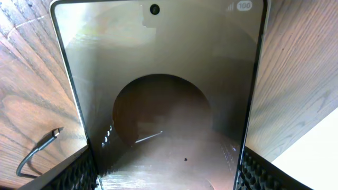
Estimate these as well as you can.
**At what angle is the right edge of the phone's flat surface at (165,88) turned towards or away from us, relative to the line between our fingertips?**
towards by 1 deg

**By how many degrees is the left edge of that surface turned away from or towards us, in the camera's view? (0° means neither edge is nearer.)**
away by 3 deg

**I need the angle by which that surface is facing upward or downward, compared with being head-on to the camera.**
down by 19 deg

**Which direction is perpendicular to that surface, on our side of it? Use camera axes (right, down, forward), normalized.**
(-0.03, 0.36, -0.93)

